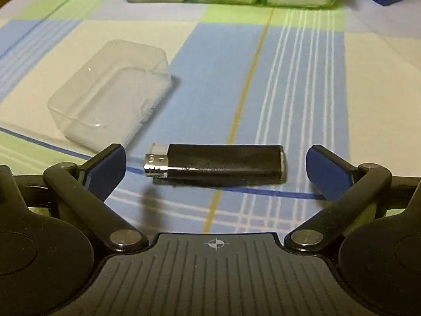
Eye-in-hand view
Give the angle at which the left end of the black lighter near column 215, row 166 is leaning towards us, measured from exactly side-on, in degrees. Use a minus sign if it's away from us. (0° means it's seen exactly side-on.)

-7

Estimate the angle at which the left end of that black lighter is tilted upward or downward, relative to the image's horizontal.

up by 2 degrees

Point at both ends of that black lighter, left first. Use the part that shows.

column 143, row 162 and column 286, row 166

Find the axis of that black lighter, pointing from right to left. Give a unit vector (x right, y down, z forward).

[-0.99, -0.03, 0.13]

